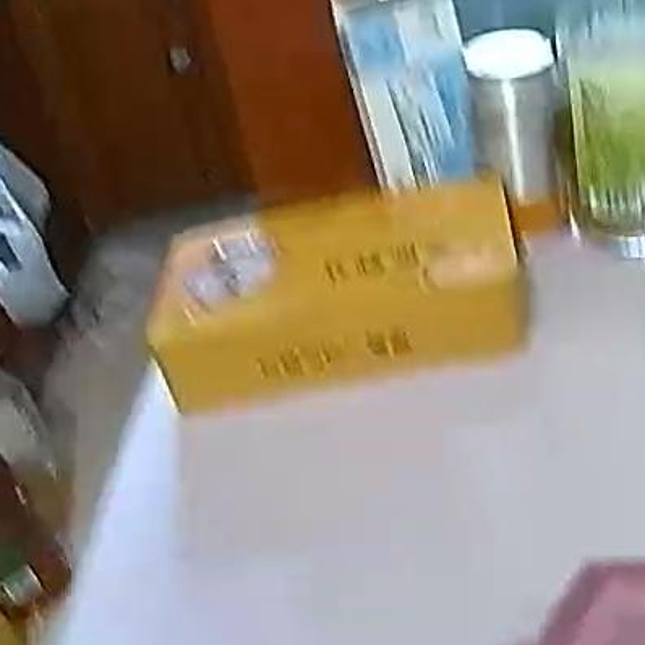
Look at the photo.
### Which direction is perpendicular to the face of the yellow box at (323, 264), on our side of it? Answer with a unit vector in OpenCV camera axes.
x=-0.24, y=-0.78, z=-0.58

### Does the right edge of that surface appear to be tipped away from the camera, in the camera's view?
no

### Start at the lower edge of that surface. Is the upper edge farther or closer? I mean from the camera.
farther

